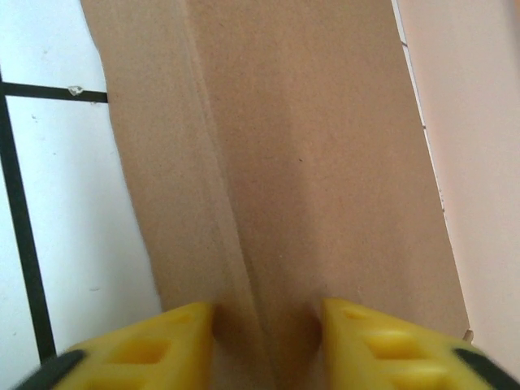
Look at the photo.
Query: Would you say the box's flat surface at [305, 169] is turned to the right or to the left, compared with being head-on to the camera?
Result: right
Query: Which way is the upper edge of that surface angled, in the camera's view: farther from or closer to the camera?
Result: farther
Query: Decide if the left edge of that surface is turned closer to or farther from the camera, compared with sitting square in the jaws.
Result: closer
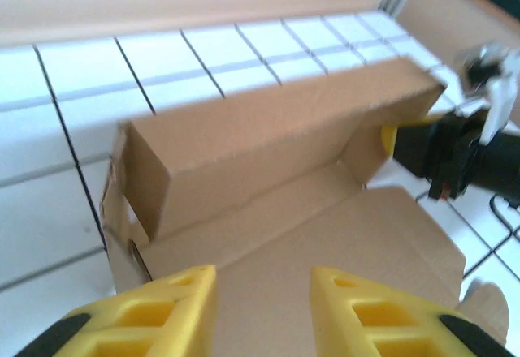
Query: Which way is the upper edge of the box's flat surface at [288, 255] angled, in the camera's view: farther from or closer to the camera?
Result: farther
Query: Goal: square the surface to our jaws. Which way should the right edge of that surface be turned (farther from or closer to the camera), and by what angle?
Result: turn it closer to the camera by 14 deg
